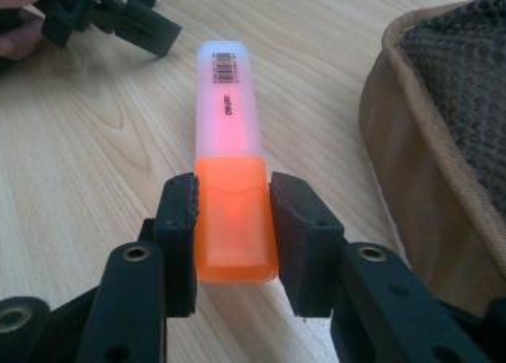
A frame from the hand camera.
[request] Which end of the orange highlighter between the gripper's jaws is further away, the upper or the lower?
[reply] the upper end
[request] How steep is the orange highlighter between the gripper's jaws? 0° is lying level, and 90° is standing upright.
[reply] 4 degrees
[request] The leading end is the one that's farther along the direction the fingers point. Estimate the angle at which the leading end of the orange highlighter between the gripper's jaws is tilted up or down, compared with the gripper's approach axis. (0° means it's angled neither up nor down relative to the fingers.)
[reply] 38 degrees up
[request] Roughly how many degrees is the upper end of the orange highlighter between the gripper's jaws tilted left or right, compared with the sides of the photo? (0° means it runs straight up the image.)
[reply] 3 degrees left
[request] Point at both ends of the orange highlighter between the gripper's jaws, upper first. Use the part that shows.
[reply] column 222, row 40 and column 235, row 281
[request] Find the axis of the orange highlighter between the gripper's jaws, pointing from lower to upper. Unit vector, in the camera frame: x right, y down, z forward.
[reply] (-0.08, -0.83, 0.55)
